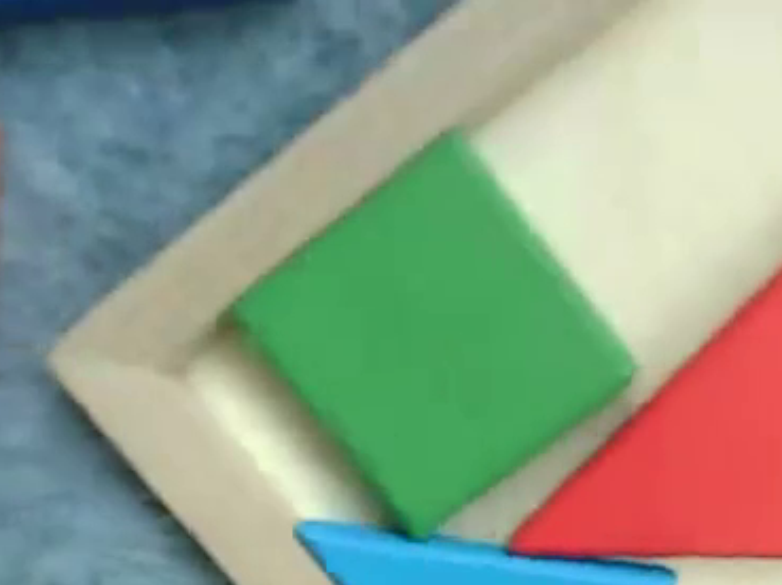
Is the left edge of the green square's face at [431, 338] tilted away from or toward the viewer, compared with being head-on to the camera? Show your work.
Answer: Normal (right, down, forward): x=-0.23, y=-0.07, z=-0.97
Result: Away from the viewer.
